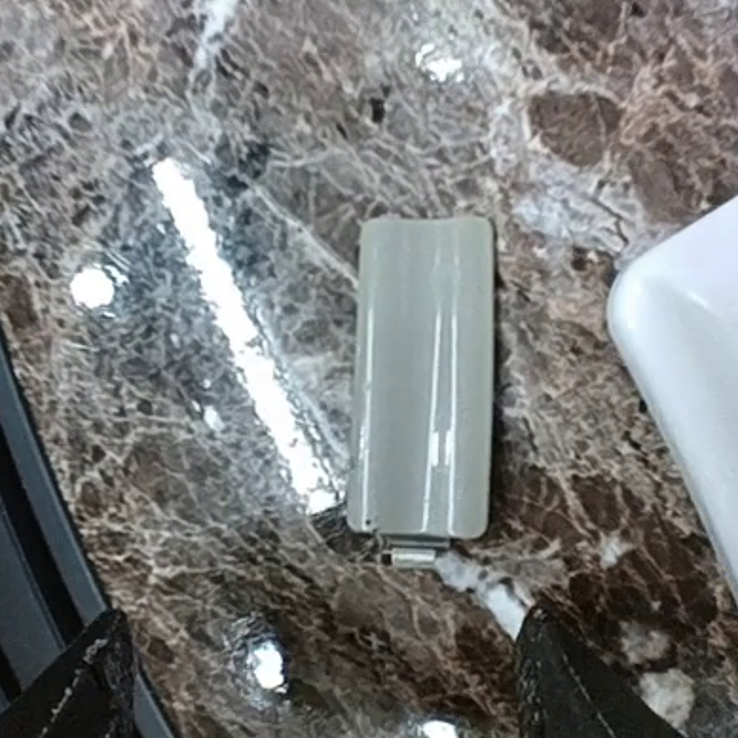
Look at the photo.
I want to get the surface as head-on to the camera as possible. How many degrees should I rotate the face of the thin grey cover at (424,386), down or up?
turn it down by 7 deg

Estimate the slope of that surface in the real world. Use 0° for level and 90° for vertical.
9 deg

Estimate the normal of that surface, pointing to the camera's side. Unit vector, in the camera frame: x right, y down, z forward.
[-0.13, -0.15, -0.98]

